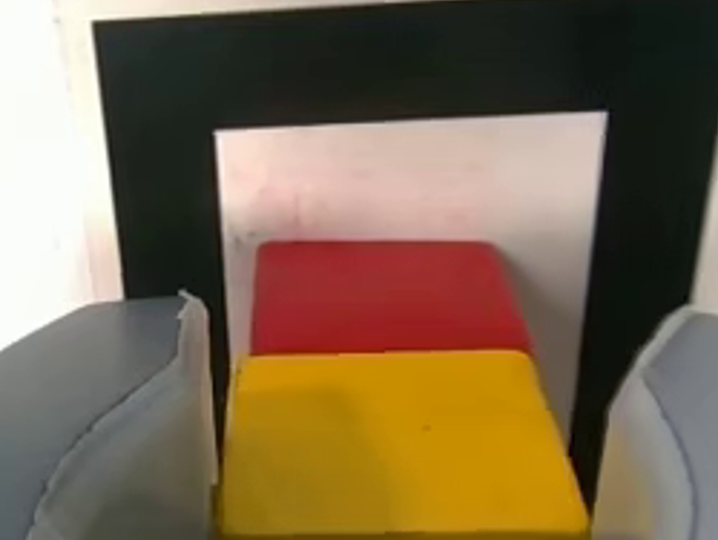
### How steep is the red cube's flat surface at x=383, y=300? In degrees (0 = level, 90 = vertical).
85°

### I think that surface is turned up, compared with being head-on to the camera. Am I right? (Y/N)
Y

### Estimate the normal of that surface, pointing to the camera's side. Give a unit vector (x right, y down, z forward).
[0.03, -0.94, -0.34]

